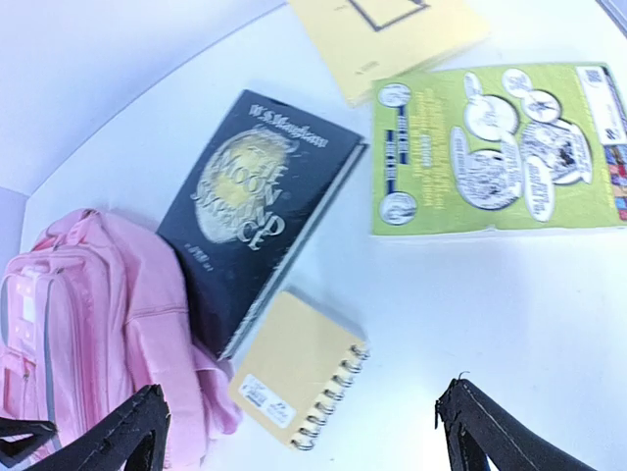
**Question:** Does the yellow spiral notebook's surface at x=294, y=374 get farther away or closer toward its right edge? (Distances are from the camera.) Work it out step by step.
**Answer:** Normal (right, down, forward): x=-0.42, y=-0.26, z=-0.87
Result: closer

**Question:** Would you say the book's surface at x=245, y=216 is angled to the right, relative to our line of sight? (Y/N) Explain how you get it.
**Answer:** Normal (right, down, forward): x=-0.41, y=-0.22, z=-0.89
Result: N

